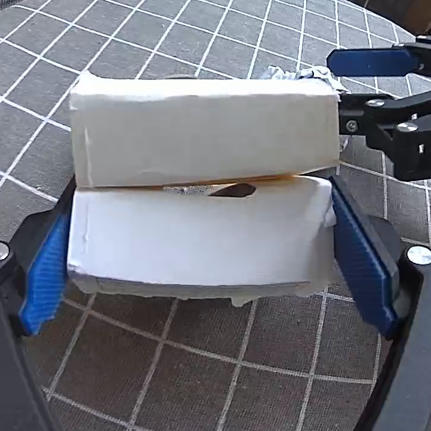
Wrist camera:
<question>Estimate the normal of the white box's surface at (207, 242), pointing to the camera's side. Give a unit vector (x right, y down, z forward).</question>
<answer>[0.19, -0.10, -0.98]</answer>
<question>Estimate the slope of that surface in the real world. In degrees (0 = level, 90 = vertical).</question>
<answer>20 degrees</answer>
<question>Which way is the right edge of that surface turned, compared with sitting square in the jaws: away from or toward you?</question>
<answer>Away</answer>
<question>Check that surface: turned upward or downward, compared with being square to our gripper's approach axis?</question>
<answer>Up</answer>
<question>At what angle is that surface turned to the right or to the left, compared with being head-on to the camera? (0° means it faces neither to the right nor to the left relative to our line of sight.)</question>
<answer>Right by 9 degrees</answer>
